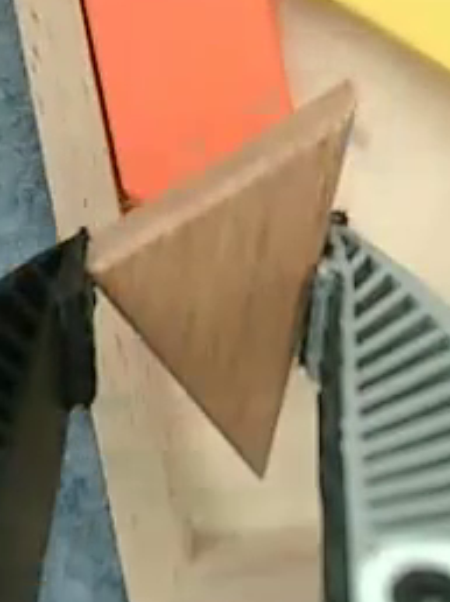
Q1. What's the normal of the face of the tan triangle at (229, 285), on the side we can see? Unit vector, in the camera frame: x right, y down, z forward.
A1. (0.17, 0.50, -0.85)

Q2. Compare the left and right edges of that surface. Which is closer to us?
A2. Left.

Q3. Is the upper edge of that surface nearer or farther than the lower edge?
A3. Nearer.

